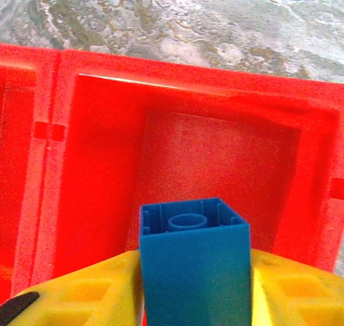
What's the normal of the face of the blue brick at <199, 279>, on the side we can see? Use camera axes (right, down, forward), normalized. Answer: x=0.02, y=0.12, z=-0.99
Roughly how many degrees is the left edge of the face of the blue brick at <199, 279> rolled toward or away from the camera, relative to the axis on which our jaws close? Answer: Toward the camera by 5 deg.
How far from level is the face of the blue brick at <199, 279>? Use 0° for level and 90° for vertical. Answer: 18 deg.
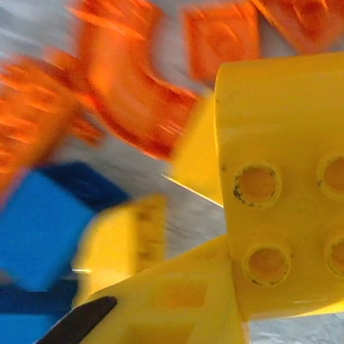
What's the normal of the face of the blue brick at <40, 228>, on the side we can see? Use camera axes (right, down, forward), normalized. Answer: x=-0.39, y=0.09, z=-0.92
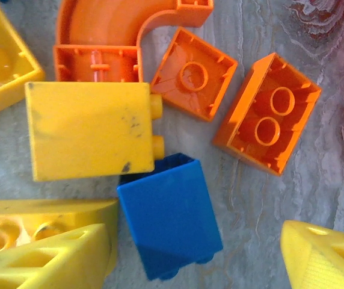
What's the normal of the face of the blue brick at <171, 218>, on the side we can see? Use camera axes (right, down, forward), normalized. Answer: x=0.18, y=0.04, z=-0.98
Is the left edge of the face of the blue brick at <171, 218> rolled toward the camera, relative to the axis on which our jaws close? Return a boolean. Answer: True
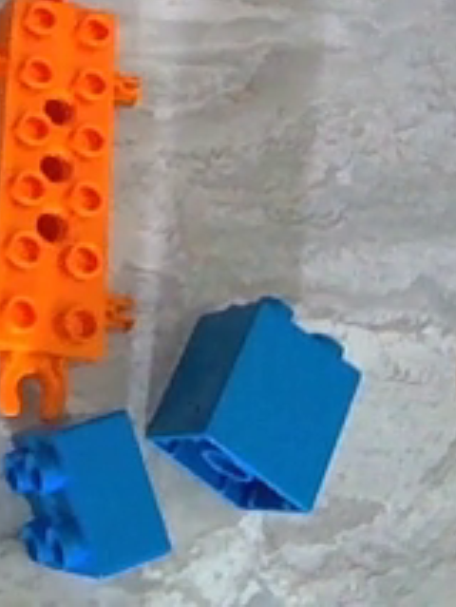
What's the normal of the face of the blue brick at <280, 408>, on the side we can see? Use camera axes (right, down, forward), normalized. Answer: x=0.50, y=-0.16, z=-0.85
